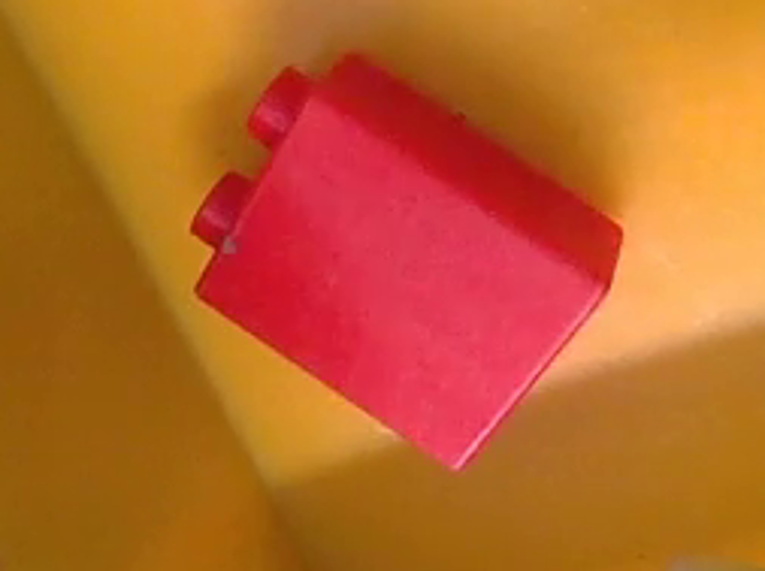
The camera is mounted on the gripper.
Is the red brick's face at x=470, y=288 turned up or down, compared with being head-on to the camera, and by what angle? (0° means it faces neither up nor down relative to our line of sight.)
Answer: Down by 24 degrees.
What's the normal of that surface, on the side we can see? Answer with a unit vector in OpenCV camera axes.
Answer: [-0.21, 0.40, -0.89]
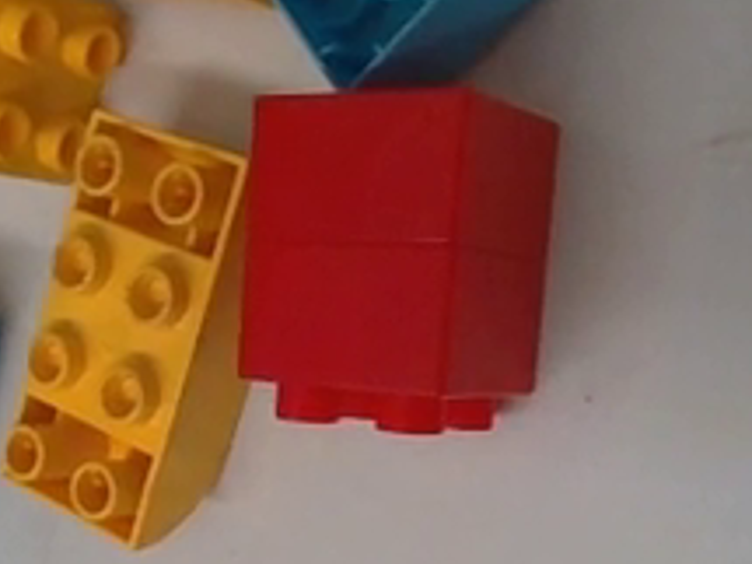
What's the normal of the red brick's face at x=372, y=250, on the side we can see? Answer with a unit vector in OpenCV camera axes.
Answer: [-0.47, -0.07, -0.88]
